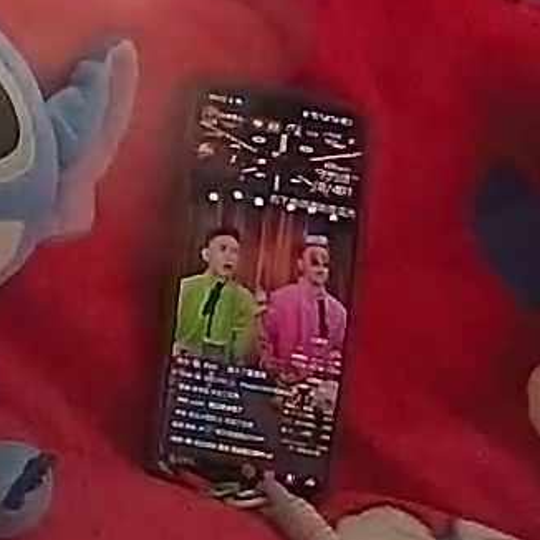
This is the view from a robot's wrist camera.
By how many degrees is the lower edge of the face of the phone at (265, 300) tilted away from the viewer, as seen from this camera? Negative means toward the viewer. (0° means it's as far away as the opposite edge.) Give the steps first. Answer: Normal (right, down, forward): x=0.17, y=-0.11, z=-0.98
Result: -5
